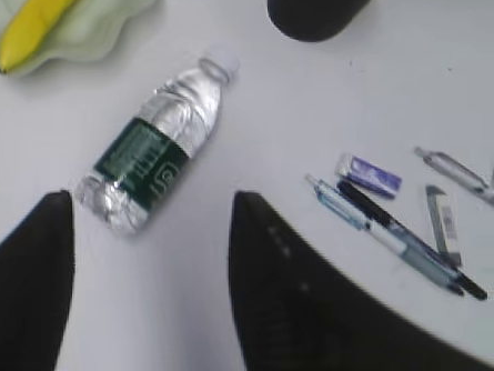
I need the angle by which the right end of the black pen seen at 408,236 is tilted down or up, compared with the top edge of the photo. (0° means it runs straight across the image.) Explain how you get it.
Ends: right 487,297; left 338,183
Result: 37° down
